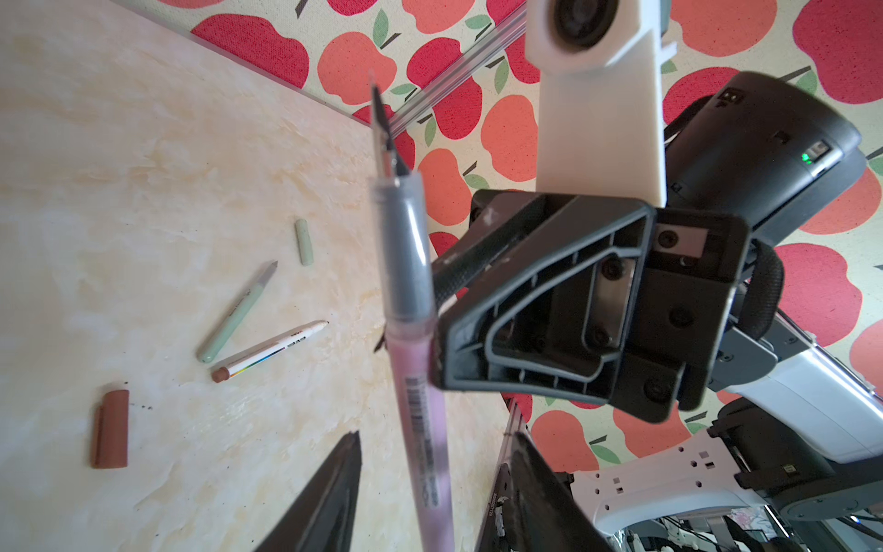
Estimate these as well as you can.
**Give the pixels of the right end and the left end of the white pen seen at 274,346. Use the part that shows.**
327,320 and 212,377

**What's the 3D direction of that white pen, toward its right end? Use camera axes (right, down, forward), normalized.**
(0.32, -0.18, 0.93)

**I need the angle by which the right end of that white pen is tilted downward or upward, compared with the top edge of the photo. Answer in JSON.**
{"direction": "up", "degrees": 26}

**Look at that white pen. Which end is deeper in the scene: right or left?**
right

